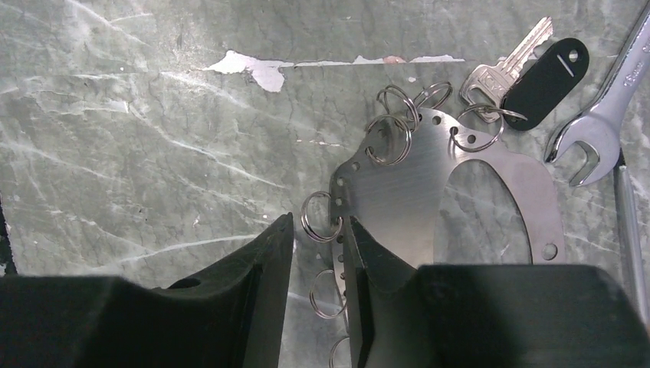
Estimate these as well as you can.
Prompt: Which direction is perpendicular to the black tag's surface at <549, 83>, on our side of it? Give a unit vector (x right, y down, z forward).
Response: [0.04, 0.16, -0.99]

